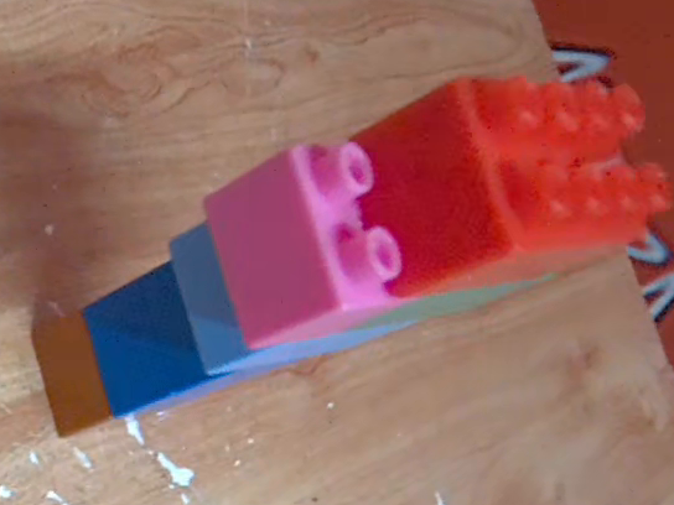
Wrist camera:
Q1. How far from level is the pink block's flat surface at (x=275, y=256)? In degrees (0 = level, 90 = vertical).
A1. 86°

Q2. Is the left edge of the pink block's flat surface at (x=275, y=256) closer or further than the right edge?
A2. Further

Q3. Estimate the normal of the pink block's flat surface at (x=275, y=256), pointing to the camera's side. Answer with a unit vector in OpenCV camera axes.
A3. [-0.46, 0.10, -0.88]

